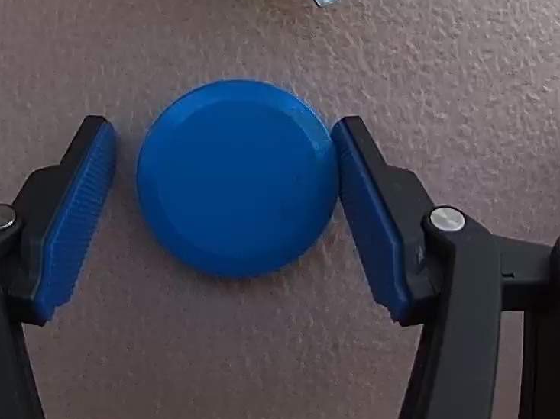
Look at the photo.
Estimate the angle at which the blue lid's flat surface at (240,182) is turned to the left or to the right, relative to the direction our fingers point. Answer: Left by 2°.
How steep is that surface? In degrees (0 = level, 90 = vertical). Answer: 3°.
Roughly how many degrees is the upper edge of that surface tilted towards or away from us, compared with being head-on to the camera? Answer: Towards by 3°.
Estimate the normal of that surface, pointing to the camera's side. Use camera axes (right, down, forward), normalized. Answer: (0.10, 0.10, -0.99)
